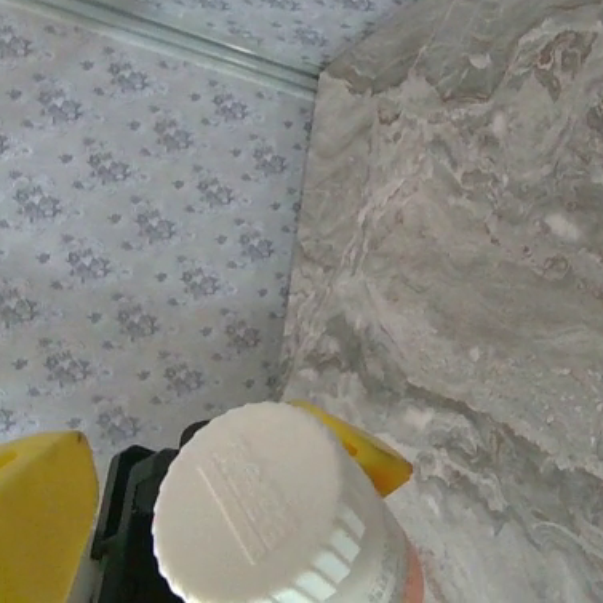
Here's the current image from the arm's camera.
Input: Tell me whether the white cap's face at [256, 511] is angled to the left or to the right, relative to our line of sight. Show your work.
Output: Normal (right, down, forward): x=-0.26, y=-0.56, z=-0.79
Result: left
